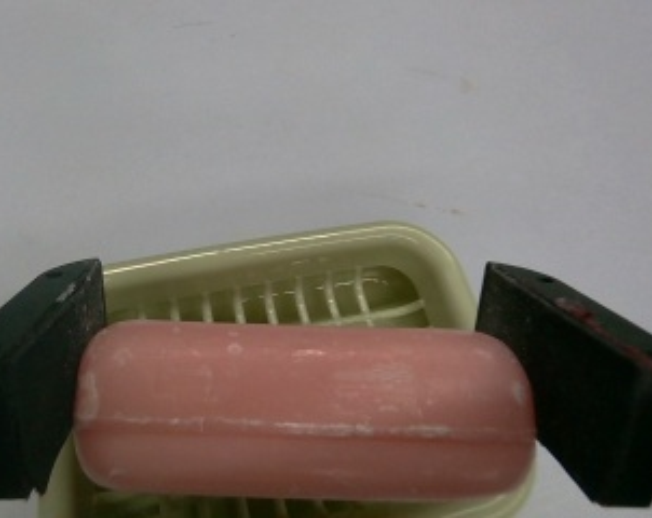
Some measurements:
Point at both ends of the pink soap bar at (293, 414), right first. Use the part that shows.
(532, 409) and (74, 418)
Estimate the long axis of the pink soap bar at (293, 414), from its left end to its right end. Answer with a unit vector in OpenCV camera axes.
[0.99, -0.02, 0.17]
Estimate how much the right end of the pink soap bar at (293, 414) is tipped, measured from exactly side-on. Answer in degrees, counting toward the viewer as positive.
-6
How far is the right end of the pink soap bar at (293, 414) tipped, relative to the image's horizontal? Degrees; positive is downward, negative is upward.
-1
